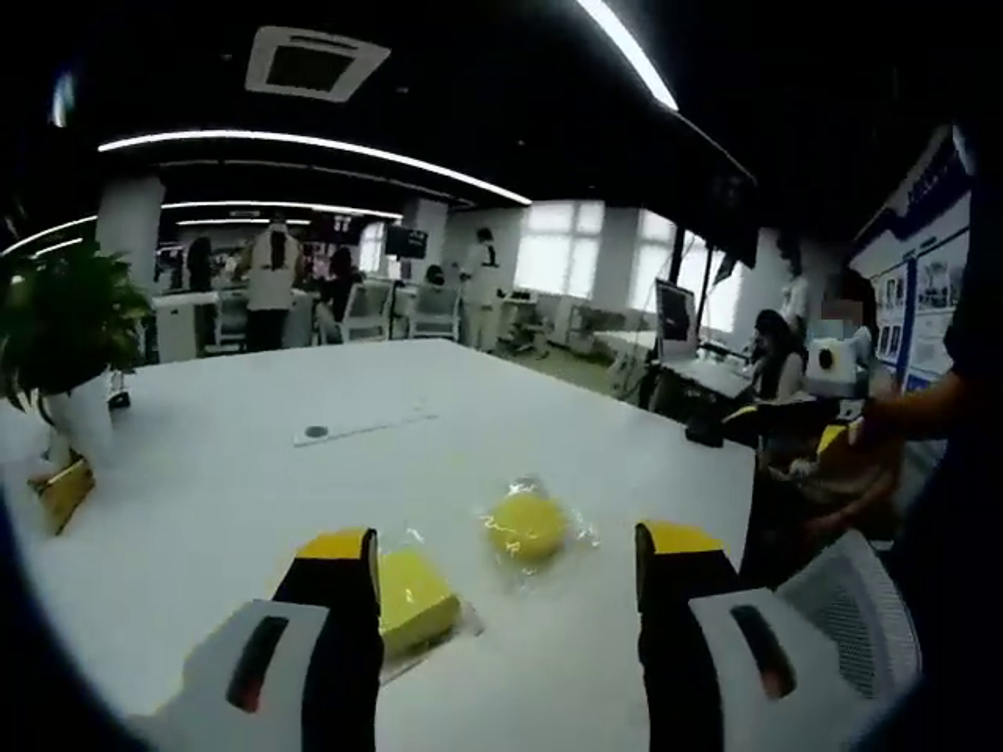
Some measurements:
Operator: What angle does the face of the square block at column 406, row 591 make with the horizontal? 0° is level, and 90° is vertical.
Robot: 0 degrees
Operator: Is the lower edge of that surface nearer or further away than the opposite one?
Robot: nearer
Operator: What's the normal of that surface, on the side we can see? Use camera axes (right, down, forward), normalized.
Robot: [0.14, -0.95, -0.28]
